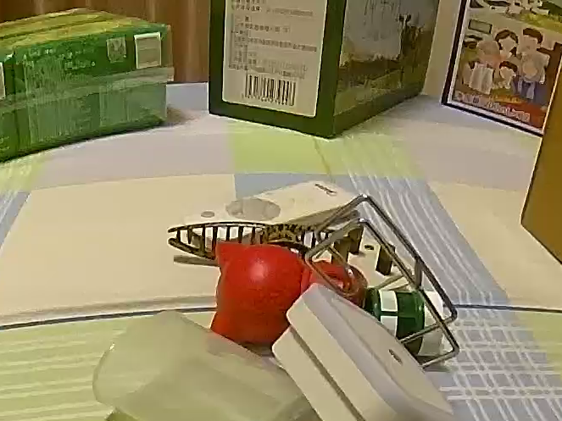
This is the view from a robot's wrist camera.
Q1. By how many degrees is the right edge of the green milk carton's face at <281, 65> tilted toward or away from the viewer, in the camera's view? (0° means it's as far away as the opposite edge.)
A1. Toward by 28°

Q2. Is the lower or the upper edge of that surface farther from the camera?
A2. Lower

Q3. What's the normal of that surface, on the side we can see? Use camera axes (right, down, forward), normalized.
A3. [-0.47, 0.34, -0.82]

